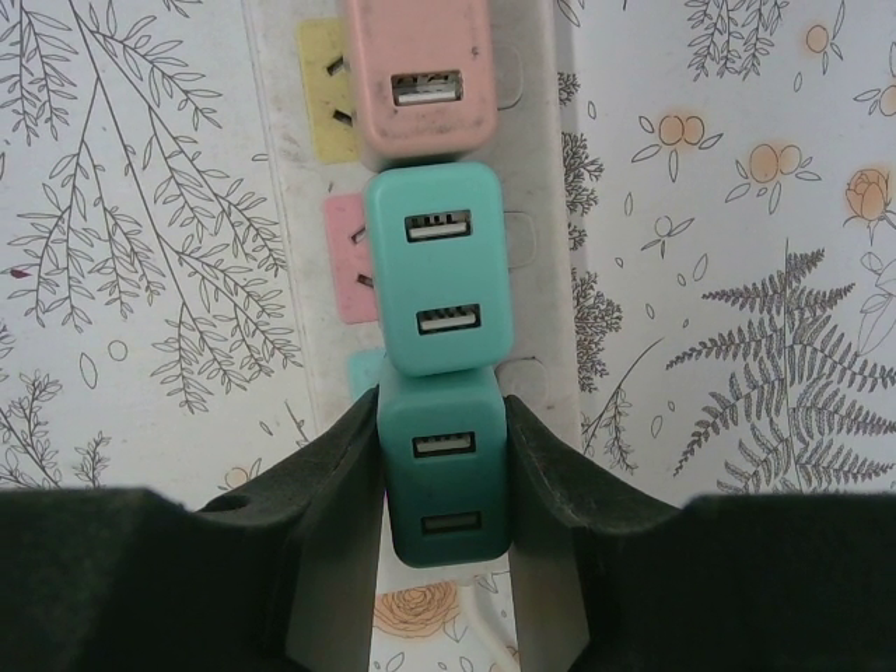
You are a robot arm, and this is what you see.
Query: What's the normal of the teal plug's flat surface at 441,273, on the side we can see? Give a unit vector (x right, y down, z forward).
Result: [-0.01, 0.30, -0.95]
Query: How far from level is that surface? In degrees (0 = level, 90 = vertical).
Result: 11 degrees.
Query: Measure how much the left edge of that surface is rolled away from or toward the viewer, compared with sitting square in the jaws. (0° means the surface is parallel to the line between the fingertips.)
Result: 0 degrees.
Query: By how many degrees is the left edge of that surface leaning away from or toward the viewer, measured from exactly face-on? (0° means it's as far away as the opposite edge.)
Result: Away by 1 degree.
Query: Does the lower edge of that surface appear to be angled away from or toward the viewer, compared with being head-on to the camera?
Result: Away.
